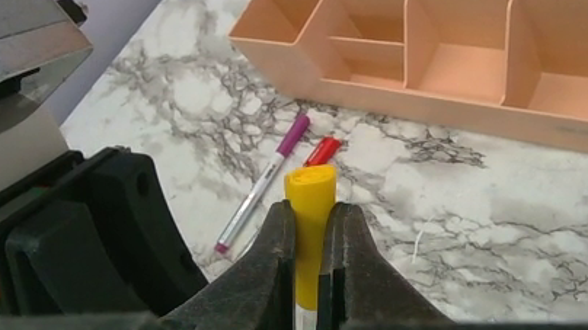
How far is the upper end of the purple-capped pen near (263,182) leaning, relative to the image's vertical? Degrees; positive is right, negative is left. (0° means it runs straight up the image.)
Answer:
33
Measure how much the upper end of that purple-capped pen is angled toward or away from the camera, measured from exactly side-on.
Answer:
7° away.
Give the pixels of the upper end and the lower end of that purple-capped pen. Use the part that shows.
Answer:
(306,115) and (218,252)
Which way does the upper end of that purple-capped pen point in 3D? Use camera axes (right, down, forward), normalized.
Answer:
x=0.53, y=-0.83, z=0.18
